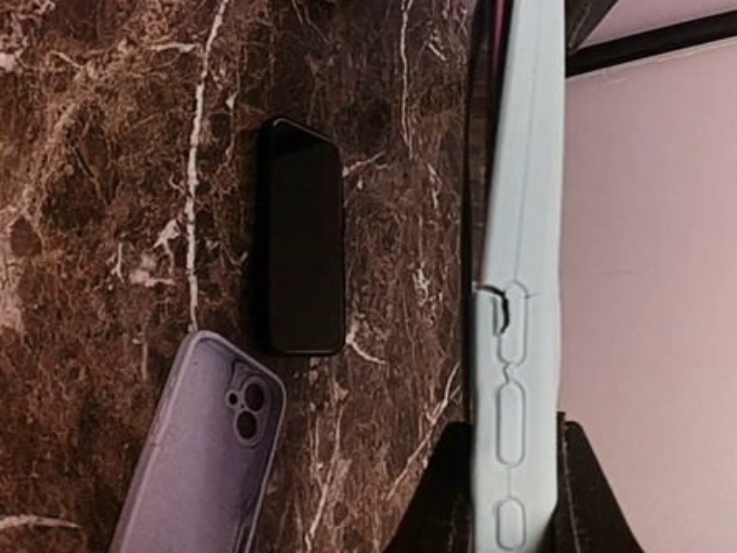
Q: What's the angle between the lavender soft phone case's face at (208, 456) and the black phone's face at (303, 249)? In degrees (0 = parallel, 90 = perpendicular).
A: 3°
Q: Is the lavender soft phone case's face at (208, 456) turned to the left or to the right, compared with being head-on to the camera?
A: To the right
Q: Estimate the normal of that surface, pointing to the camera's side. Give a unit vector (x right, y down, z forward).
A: (0.82, -0.11, -0.56)
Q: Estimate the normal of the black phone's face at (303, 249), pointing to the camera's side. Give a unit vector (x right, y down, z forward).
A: (0.79, -0.10, -0.61)
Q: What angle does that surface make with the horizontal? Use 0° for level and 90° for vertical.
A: 2°
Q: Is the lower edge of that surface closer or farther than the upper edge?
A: Closer
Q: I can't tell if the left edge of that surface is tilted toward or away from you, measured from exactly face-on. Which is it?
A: Toward me
